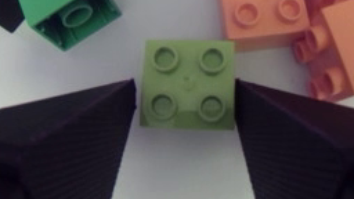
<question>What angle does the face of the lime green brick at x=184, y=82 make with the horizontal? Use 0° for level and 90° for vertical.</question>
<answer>9 degrees.</answer>
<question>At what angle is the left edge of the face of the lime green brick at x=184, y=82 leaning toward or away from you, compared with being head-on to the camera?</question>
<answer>4 degrees away from me.</answer>
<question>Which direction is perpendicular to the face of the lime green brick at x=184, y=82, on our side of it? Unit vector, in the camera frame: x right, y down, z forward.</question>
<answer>x=-0.09, y=0.03, z=-1.00</answer>
